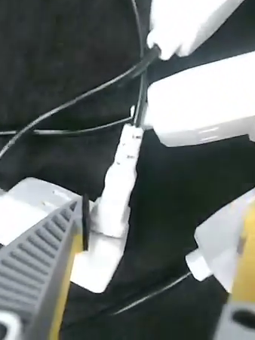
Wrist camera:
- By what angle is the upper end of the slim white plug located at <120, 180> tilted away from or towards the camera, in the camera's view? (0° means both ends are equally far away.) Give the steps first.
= Ends: upper <134, 126>; lower <105, 235>
Axis, lower to upper (right, down, forward): (0.26, -0.96, -0.04)
Result: 4 degrees towards
